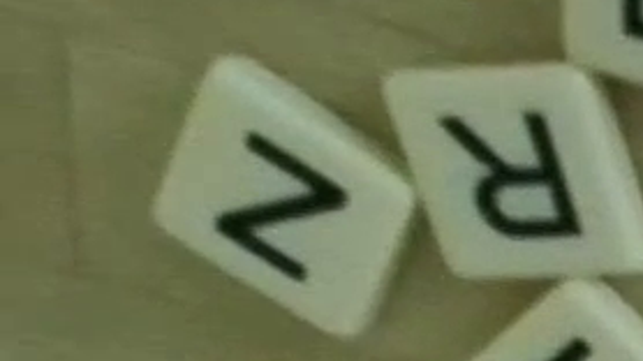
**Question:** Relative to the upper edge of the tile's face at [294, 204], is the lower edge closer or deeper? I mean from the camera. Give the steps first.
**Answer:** Normal (right, down, forward): [-0.51, 0.28, -0.81]
Result: deeper

